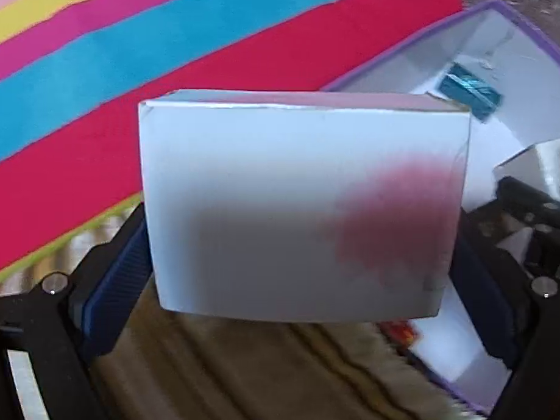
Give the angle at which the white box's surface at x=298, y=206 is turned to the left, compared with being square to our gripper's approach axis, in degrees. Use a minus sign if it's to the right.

1

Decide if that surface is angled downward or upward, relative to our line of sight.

downward

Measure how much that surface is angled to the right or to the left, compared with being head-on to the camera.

to the left by 1 degree

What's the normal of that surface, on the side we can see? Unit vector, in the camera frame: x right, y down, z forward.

x=-0.06, y=0.34, z=-0.94

